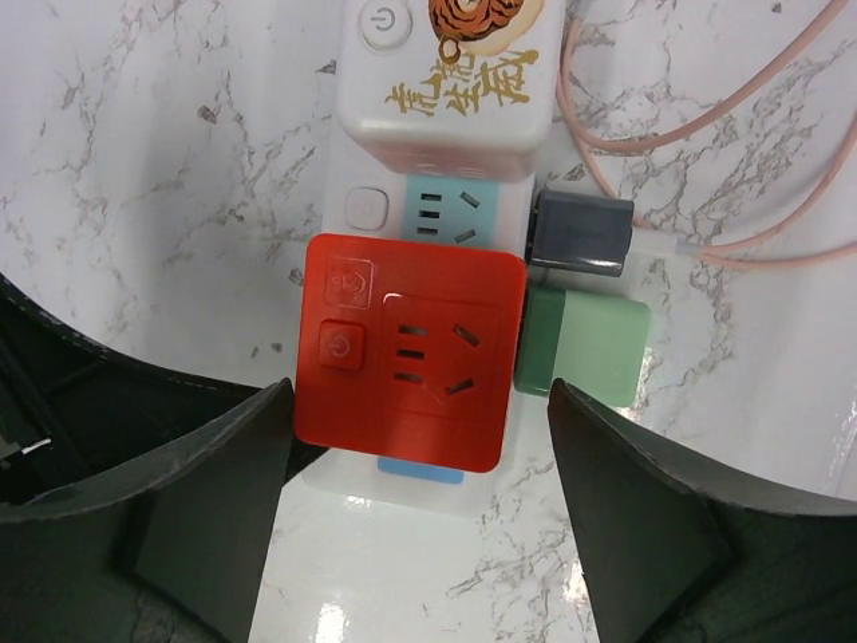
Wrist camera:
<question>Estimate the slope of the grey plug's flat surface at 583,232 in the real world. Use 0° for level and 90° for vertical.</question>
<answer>2 deg.</answer>
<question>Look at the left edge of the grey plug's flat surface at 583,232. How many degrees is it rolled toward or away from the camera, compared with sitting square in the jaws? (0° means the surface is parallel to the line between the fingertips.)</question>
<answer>Away by 8 deg.</answer>
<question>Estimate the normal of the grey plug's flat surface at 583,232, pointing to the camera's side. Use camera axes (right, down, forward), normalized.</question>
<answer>[-0.13, 0.11, -0.99]</answer>
